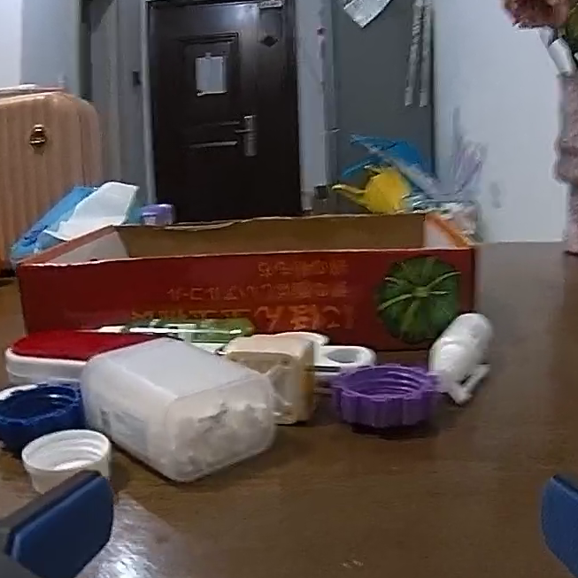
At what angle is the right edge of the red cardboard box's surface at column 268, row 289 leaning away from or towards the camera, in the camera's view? Towards the camera by 5 degrees
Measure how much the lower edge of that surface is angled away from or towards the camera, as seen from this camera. Away from the camera by 14 degrees
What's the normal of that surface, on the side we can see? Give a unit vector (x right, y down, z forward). [-0.06, 0.24, -0.97]
